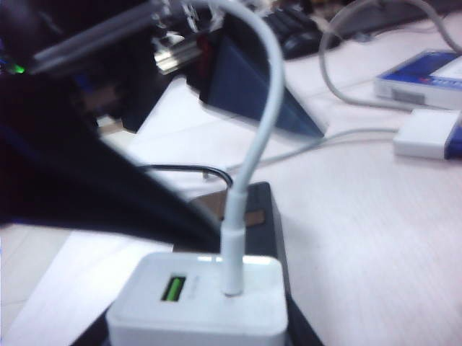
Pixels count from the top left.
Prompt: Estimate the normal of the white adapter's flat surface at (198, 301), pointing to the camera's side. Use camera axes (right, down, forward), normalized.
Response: x=-0.02, y=-0.92, z=-0.39

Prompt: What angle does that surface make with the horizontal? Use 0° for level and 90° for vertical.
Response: 19 deg

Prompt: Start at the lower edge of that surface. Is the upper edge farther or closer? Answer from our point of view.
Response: farther

